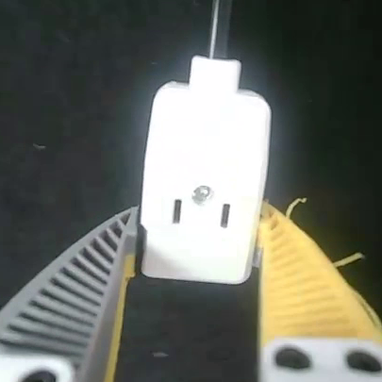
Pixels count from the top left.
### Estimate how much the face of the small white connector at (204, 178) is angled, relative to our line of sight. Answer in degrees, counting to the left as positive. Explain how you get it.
Normal (right, down, forward): [0.01, 0.23, -0.97]
Result: -2

